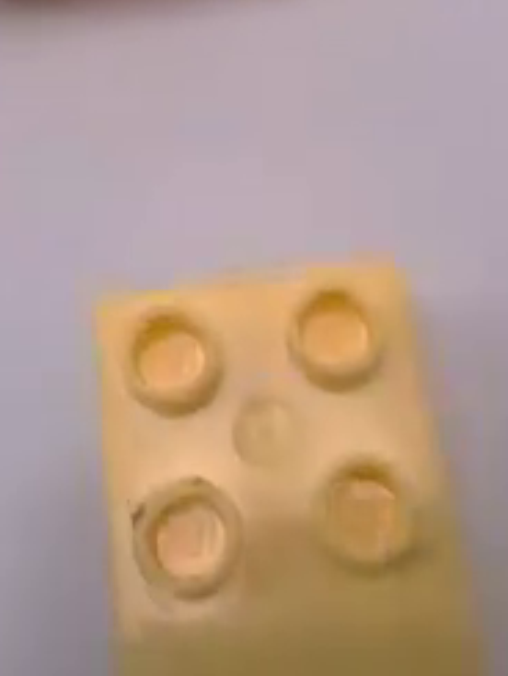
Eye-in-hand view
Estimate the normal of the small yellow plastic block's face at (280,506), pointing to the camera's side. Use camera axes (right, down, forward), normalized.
[0.02, -0.22, -0.97]
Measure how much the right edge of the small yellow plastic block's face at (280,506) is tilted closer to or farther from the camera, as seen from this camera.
Farther by 2°
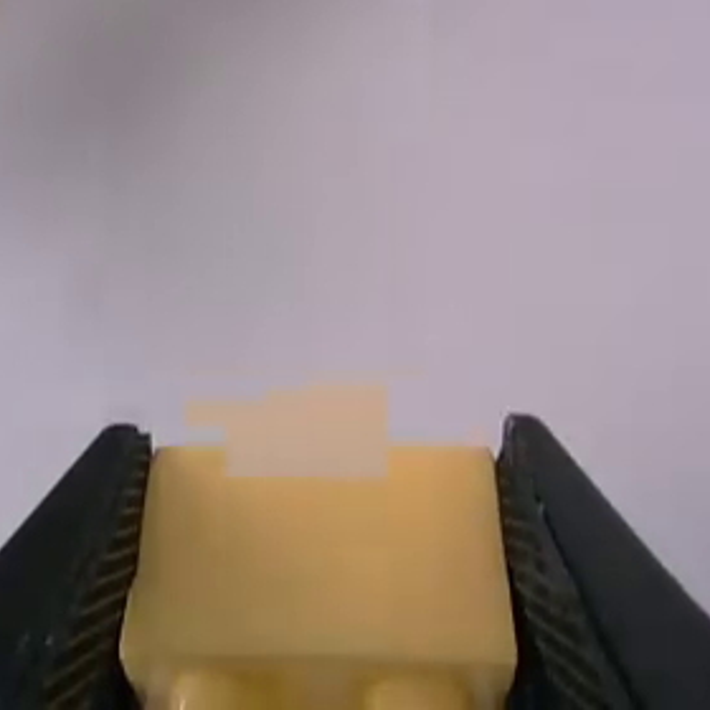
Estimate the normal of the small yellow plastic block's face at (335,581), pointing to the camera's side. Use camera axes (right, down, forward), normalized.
[-0.07, -0.51, -0.86]
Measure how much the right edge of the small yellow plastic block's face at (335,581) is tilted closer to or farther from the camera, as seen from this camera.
Closer by 5°
